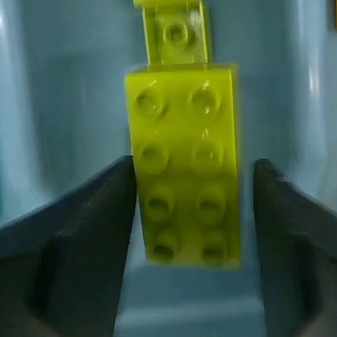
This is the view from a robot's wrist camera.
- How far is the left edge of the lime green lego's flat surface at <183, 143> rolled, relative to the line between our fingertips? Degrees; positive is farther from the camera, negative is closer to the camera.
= 8
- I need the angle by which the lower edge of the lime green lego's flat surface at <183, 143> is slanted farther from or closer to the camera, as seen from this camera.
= 17 deg farther.
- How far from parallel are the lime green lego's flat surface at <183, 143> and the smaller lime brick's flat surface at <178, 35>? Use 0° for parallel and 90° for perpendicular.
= 11 deg.
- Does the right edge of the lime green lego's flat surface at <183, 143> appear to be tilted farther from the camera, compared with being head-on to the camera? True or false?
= False.
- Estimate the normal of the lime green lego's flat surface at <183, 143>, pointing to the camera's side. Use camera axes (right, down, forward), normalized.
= (-0.23, 0.34, -0.91)
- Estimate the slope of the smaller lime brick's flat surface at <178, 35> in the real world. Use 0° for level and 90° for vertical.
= 5 deg.
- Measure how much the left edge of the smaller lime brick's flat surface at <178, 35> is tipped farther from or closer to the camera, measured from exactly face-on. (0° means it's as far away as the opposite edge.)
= 7 deg farther.
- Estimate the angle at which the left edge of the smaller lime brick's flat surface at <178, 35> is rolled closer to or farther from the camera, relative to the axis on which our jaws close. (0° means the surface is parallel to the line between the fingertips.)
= 3 deg farther.
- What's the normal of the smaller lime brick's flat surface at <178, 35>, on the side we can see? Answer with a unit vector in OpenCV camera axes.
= (-0.15, 0.17, -0.97)
